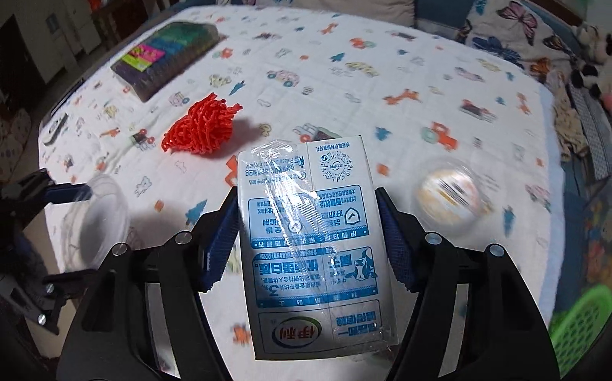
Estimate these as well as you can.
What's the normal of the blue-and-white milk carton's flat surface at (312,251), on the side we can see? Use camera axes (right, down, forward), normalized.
x=-0.07, y=-0.32, z=-0.95

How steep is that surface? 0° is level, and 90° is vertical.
8 deg

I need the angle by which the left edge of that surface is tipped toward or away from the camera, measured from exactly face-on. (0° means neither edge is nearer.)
away by 3 deg

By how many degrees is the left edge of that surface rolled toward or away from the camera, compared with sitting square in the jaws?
away by 4 deg

